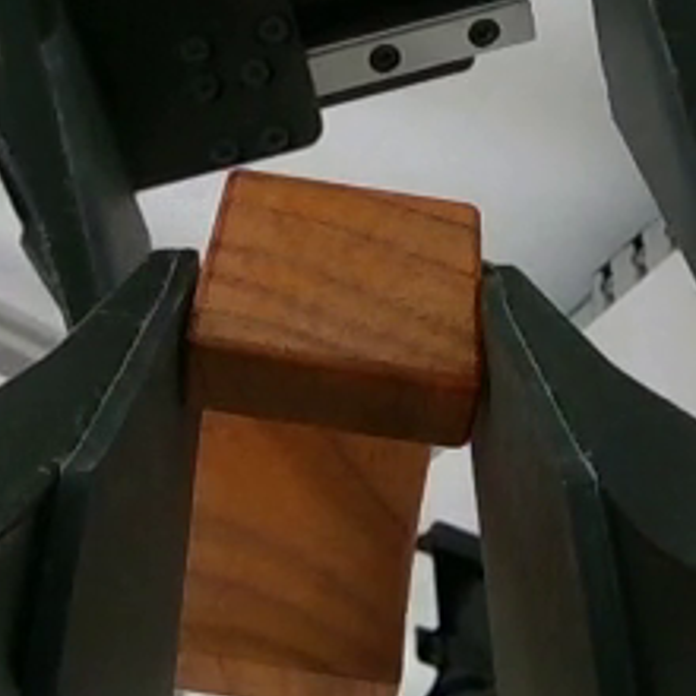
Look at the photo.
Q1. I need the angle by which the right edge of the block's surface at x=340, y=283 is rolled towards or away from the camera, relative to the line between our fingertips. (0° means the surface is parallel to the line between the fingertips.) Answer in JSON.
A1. {"direction": "away", "degrees": 7}

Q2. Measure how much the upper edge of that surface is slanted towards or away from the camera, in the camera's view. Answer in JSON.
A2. {"direction": "away", "degrees": 43}

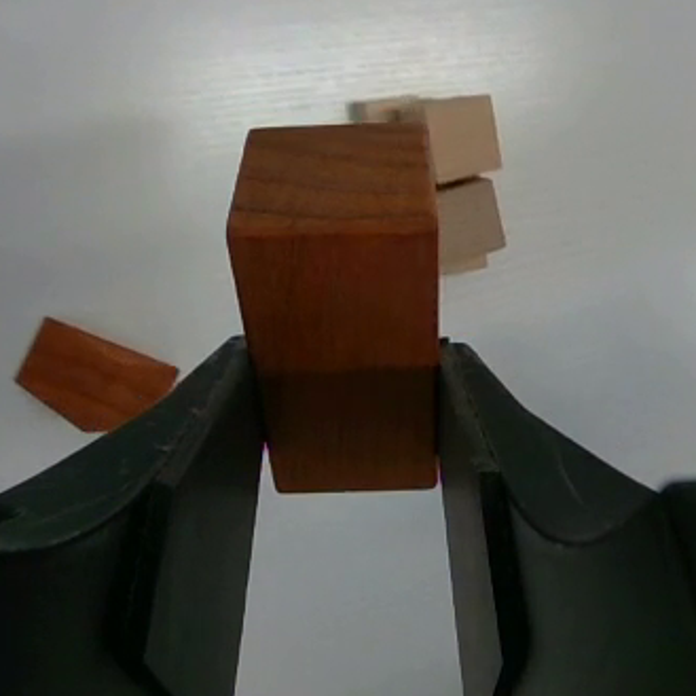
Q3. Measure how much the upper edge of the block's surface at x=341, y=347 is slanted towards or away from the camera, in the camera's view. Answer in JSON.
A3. {"direction": "towards", "degrees": 43}

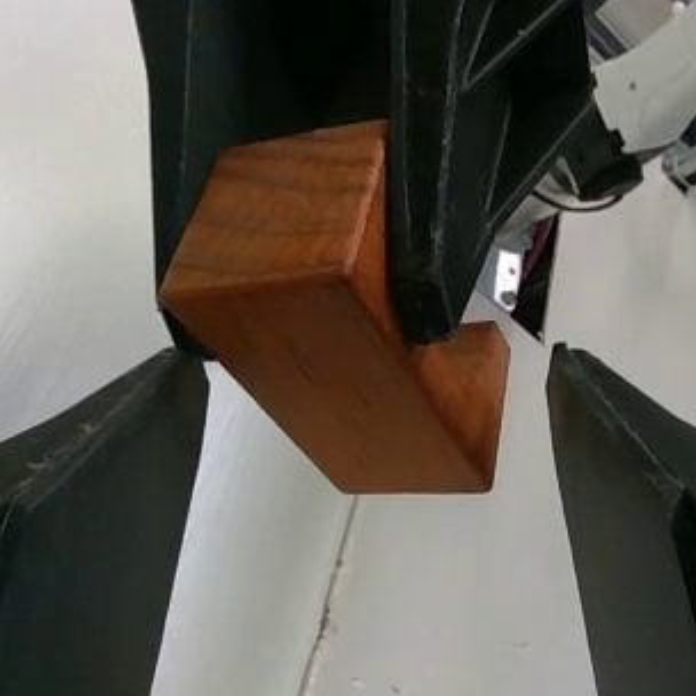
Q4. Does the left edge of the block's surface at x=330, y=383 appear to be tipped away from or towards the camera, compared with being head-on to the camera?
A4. Away

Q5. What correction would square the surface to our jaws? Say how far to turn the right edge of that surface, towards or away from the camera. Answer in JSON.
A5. {"turn": "away", "degrees": 9}

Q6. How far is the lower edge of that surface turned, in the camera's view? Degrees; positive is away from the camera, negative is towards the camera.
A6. 58

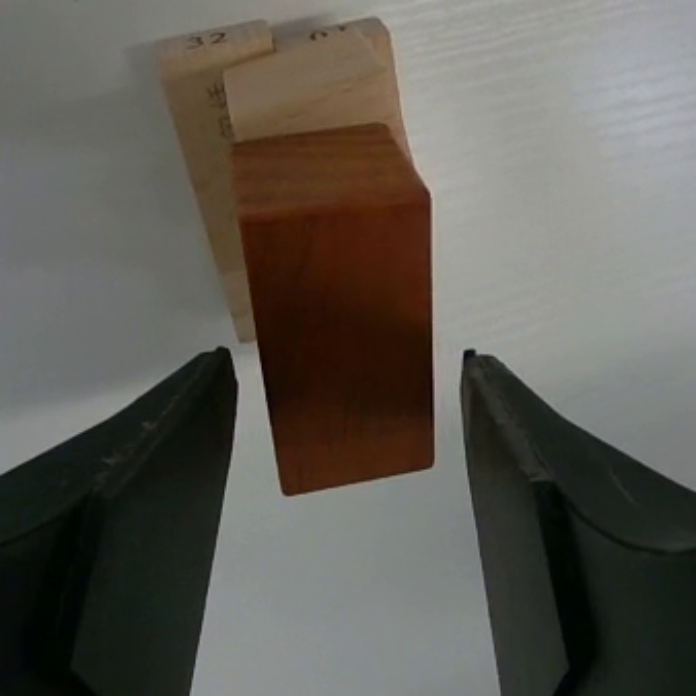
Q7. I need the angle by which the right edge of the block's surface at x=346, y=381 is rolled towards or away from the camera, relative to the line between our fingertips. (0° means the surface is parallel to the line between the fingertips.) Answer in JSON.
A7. {"direction": "away", "degrees": 6}

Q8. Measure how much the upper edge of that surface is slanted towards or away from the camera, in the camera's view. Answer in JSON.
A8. {"direction": "towards", "degrees": 40}

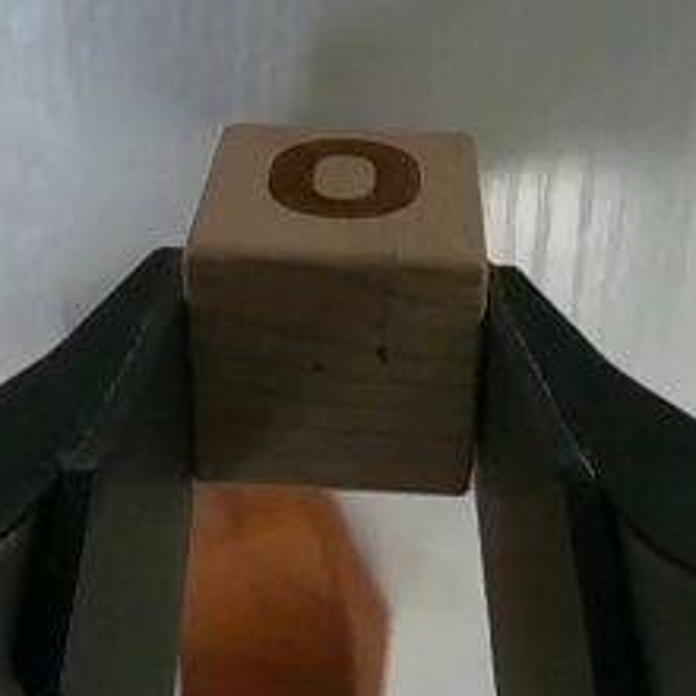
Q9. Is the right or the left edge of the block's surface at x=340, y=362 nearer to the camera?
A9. Right

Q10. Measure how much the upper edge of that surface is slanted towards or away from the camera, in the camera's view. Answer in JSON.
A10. {"direction": "towards", "degrees": 35}

